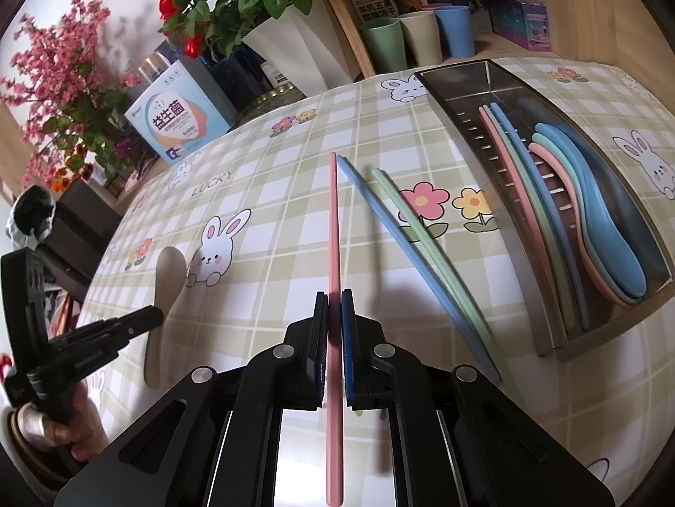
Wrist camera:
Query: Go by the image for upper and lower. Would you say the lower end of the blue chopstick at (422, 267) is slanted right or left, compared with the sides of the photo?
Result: right
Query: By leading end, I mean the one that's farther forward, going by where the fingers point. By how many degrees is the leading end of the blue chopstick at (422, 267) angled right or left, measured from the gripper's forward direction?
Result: left by 22°
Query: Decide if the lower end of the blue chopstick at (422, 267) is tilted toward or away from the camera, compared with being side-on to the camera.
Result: toward the camera
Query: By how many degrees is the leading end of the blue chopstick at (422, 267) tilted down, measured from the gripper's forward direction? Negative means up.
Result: -30
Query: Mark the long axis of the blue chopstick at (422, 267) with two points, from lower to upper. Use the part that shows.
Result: (498, 383) and (336, 156)
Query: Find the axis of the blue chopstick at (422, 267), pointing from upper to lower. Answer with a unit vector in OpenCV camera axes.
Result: x=0.35, y=0.70, z=-0.62
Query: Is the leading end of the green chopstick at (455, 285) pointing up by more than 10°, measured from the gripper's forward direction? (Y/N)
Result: Y
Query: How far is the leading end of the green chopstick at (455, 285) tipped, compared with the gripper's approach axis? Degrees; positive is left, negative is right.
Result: 20
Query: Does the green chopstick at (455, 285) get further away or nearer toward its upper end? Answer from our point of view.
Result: further away
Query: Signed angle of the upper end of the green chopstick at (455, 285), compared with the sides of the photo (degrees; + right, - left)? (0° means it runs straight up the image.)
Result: -32
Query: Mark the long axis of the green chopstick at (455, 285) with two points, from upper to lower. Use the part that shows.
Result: (373, 168) and (521, 407)
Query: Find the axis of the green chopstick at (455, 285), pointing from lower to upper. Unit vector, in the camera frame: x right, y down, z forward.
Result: x=-0.30, y=-0.74, z=0.60
